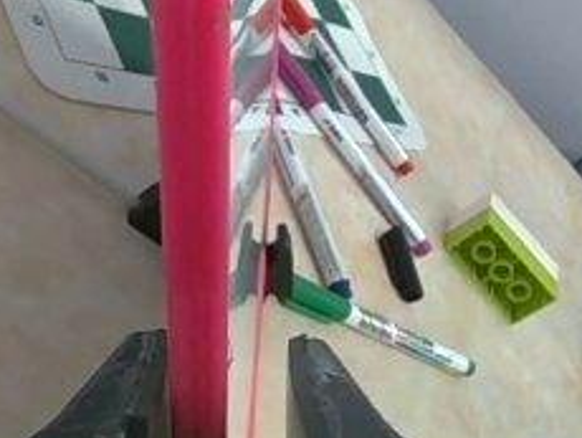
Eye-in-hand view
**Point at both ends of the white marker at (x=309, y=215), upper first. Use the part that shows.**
(x=276, y=131) and (x=343, y=299)

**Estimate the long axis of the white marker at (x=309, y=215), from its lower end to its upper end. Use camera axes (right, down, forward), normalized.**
(-0.34, -0.86, 0.38)

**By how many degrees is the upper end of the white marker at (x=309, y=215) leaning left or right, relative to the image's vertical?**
left by 22 degrees

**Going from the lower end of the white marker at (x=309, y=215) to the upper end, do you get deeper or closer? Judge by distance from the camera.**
deeper

